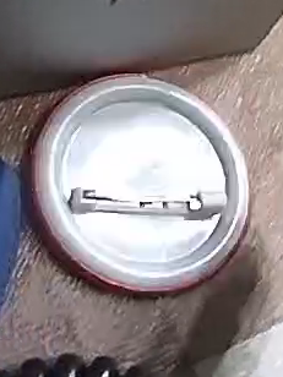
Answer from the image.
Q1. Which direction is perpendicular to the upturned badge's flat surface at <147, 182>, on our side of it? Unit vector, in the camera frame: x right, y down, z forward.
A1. (0.18, -0.25, -0.95)

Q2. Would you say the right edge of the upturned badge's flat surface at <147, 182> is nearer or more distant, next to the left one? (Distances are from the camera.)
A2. more distant

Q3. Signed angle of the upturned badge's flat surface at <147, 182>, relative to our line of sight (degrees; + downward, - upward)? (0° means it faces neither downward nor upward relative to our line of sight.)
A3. -15

